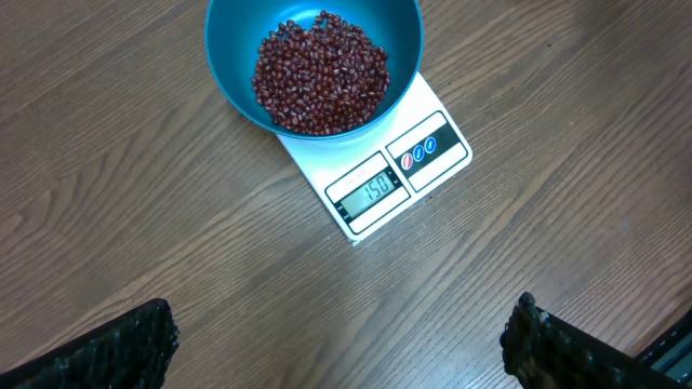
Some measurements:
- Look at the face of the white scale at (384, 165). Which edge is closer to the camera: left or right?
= the left edge
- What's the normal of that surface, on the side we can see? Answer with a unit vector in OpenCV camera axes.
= (0.09, 0.00, -1.00)
